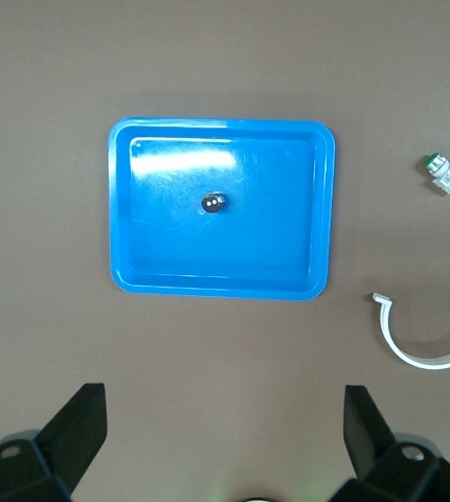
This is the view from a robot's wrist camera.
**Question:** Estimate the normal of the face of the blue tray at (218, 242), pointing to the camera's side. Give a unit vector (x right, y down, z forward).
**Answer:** [-0.11, 0.15, -0.98]

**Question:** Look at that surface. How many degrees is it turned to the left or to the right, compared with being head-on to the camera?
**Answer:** 8 degrees left.

